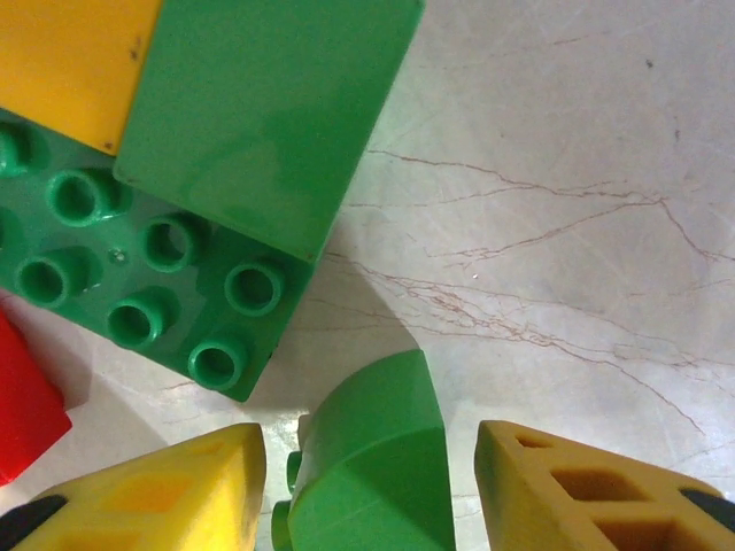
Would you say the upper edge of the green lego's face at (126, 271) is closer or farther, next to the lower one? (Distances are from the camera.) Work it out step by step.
Normal (right, down, forward): x=-0.02, y=0.25, z=-0.97
Result: Closer.
